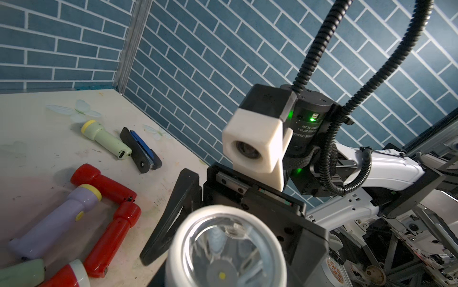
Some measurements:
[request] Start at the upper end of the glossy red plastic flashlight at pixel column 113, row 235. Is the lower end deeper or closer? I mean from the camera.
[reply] Closer
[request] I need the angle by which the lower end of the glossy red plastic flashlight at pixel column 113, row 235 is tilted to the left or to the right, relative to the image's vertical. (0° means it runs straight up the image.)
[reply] 30° to the left
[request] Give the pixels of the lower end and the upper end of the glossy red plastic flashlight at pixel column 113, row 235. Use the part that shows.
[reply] column 89, row 276 and column 133, row 202
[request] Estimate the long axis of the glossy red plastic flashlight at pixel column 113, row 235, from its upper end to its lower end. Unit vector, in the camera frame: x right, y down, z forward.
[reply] x=-0.04, y=0.54, z=-0.84
